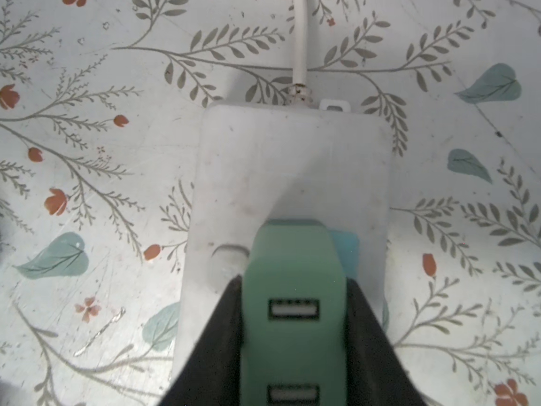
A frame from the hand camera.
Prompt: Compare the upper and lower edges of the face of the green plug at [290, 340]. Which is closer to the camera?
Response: The upper edge.

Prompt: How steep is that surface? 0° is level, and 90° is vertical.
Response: 3 degrees.

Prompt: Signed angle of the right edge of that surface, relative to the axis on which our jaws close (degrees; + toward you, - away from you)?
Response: -2

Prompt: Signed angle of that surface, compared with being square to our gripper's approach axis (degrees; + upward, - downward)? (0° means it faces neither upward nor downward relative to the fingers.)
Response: 33

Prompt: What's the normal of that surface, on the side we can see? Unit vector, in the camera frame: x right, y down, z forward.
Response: [-0.04, 0.14, -0.99]

